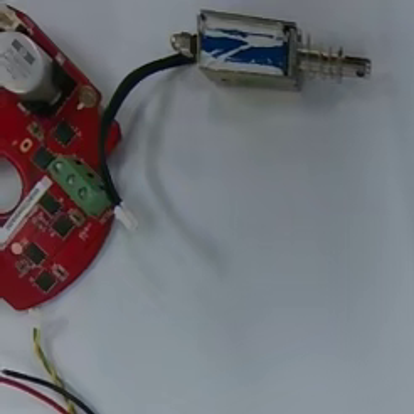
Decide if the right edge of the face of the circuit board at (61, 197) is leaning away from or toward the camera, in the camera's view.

toward

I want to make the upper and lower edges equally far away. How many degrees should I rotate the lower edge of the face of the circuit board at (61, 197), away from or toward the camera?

turn it 9 deg away from the camera

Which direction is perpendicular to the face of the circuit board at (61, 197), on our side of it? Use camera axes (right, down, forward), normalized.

(-0.18, -0.16, -0.97)

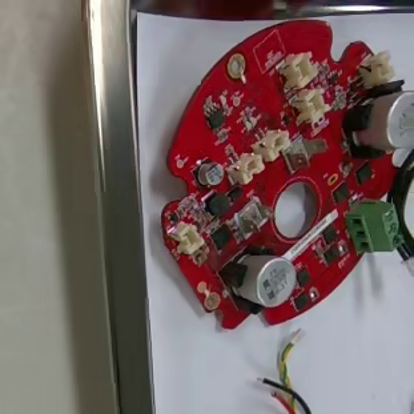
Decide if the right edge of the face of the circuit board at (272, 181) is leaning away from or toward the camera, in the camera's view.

away

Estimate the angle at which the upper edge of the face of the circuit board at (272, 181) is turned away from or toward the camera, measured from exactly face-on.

4 deg toward

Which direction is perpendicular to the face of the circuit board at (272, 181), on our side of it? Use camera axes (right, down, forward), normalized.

(0.51, 0.07, -0.86)

